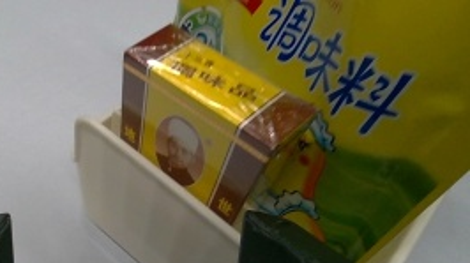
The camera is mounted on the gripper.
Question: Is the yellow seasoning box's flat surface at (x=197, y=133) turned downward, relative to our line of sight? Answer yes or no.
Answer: Yes.

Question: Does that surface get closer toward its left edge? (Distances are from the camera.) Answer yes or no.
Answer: No.

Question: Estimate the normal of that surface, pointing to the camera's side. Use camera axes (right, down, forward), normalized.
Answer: [-0.50, 0.45, -0.75]

